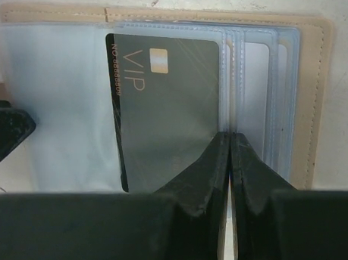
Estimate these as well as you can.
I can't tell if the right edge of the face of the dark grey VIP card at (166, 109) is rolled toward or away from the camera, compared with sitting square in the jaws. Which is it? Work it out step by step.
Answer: Normal (right, down, forward): [-0.37, 0.40, -0.84]
Line between the fingertips: [0.98, 0.01, -0.18]
Result: toward the camera
